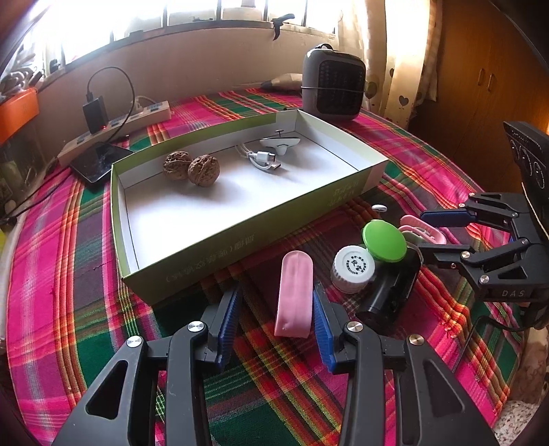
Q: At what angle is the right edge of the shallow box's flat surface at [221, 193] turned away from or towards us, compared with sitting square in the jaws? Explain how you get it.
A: Normal (right, down, forward): x=0.07, y=-0.66, z=-0.75
Line between the fingertips: x=1.00, y=0.01, z=0.01
Result: Away by 3°
